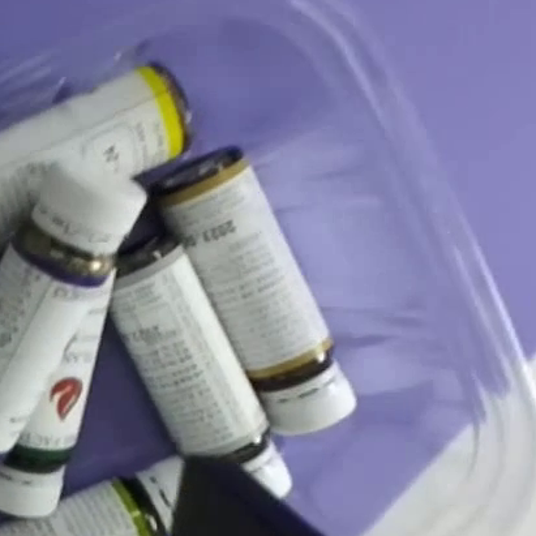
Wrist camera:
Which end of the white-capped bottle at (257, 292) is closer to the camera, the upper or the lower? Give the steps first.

Ends: lower (325, 428); upper (192, 161)
Axis, upper to lower (right, down, forward): (0.40, 0.88, 0.24)
Result: the upper end

